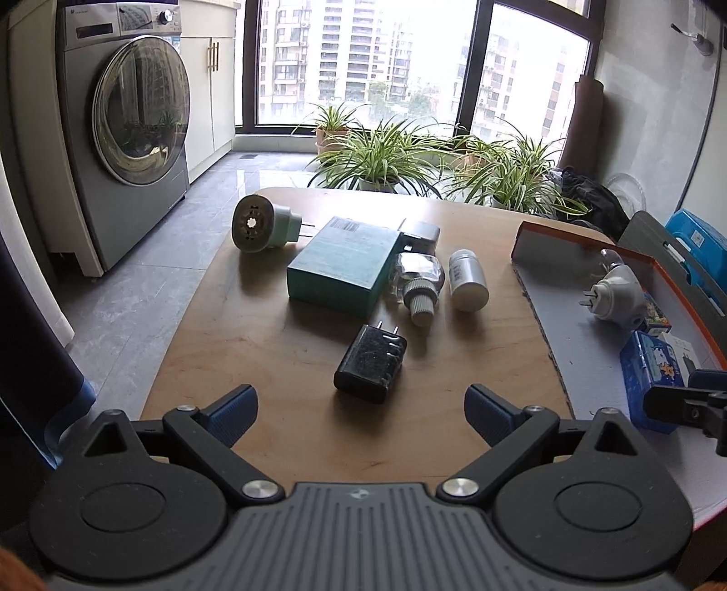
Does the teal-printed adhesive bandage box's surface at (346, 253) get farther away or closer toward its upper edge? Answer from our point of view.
farther away
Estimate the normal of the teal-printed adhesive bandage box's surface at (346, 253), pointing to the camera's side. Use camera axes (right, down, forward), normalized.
[0.12, -0.76, -0.64]
